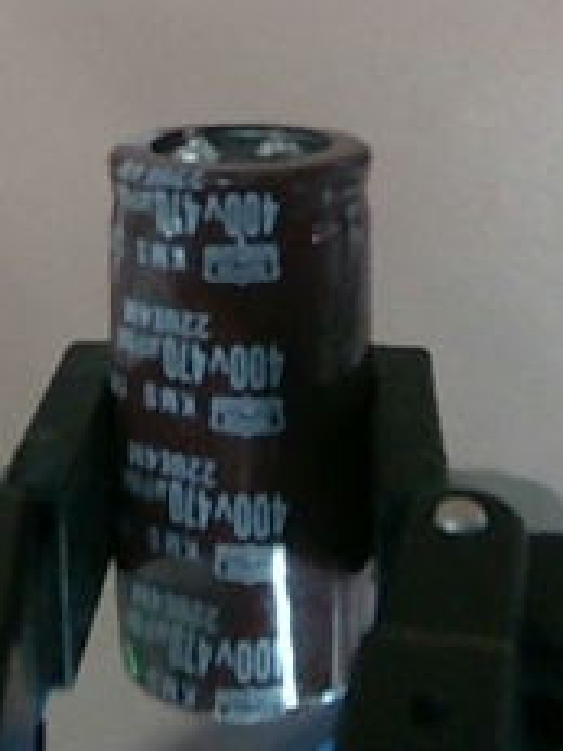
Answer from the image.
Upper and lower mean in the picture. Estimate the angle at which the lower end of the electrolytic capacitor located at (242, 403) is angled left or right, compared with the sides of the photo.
Left by 1 degree
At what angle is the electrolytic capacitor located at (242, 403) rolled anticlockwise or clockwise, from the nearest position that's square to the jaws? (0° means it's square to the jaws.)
Clockwise by 3 degrees
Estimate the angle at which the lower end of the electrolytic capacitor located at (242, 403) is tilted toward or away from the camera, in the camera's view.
Away by 21 degrees
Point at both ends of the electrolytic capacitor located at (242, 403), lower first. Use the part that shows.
(235, 720) and (248, 125)
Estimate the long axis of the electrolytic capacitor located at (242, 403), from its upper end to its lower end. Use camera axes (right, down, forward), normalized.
x=-0.02, y=0.94, z=0.33
